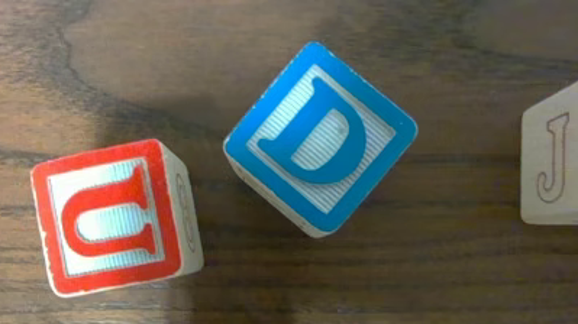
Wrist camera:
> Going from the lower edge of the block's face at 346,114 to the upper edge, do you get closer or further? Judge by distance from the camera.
further
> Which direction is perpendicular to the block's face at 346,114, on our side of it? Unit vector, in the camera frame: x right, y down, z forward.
(0.04, -0.19, -0.98)
